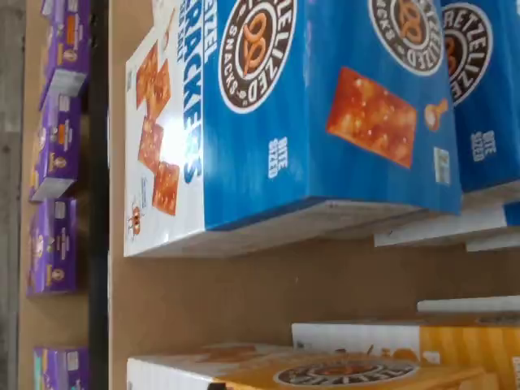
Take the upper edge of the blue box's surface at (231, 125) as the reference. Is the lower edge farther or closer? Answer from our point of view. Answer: closer
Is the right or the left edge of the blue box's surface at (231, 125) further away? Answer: left
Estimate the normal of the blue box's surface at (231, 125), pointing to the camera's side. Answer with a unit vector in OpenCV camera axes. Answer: [-0.85, -0.11, -0.52]
